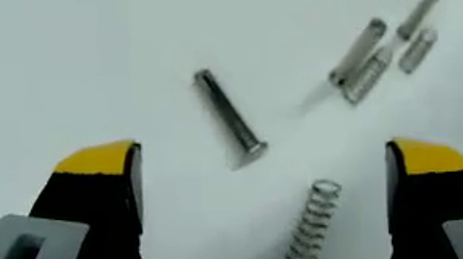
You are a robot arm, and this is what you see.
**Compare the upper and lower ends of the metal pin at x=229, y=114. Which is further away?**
The upper end.

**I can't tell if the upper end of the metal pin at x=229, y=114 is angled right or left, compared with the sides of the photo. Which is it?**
Left.

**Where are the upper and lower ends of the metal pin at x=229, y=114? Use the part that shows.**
x=199, y=71 and x=259, y=156

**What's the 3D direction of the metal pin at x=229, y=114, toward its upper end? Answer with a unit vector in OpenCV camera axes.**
x=-0.54, y=-0.80, z=0.28

